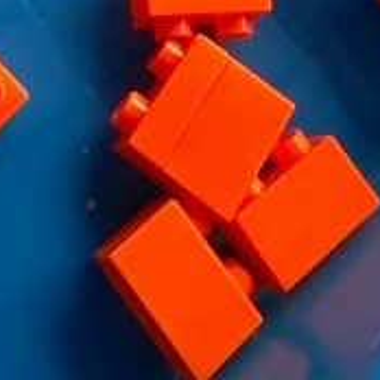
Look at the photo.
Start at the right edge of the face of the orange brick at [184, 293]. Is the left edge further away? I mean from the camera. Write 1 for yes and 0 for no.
0
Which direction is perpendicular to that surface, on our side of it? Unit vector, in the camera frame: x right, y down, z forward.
[0.33, -0.06, -0.94]
